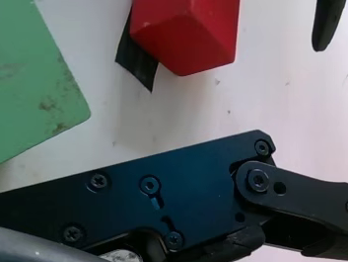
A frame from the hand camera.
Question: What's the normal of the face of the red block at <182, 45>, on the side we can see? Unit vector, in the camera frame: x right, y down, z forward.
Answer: [-0.13, 0.89, -0.44]

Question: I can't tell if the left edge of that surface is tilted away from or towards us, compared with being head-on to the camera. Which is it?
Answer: away

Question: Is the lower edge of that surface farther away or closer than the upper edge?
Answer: farther away

